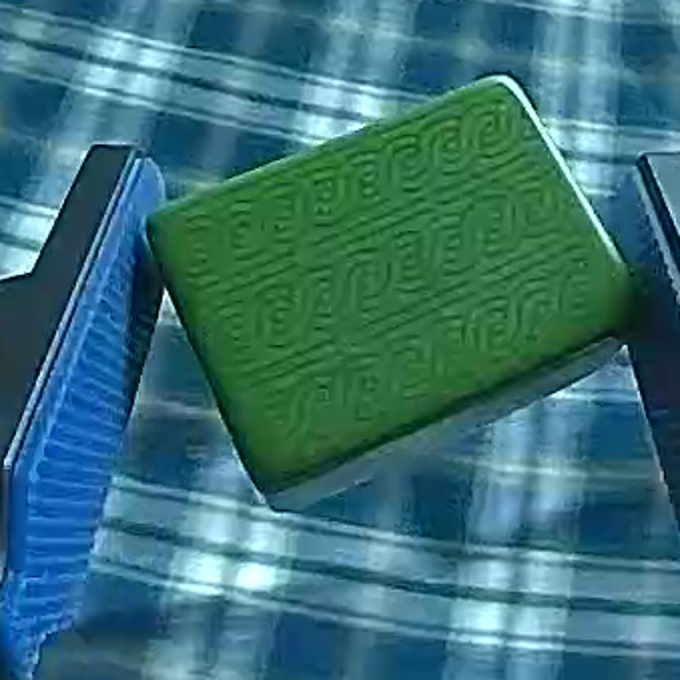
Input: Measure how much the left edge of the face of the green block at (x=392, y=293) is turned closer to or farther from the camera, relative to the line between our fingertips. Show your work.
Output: Normal (right, down, forward): (-0.03, -0.31, -0.95)
Line between the fingertips: (1.00, 0.01, -0.02)
Result: 1 degree farther
